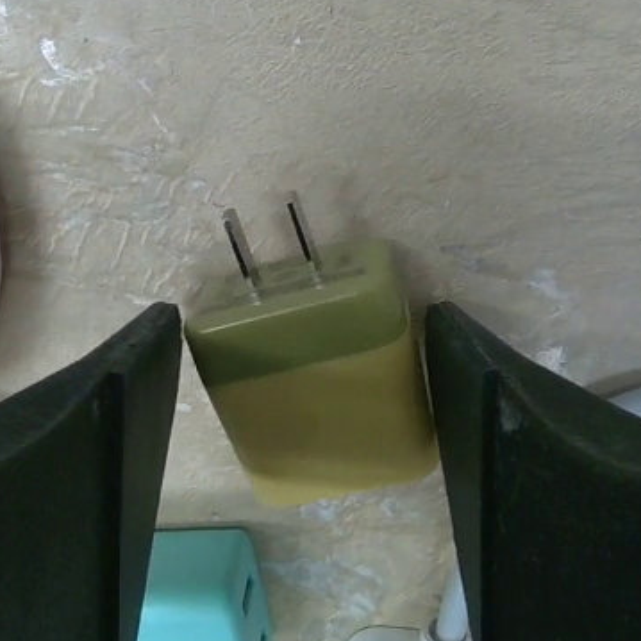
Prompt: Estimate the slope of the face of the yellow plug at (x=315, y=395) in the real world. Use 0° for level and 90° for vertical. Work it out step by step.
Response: Normal (right, down, forward): (-0.03, 0.47, -0.88)
Up: (-0.09, 0.42, -0.90)
Result: 5 degrees

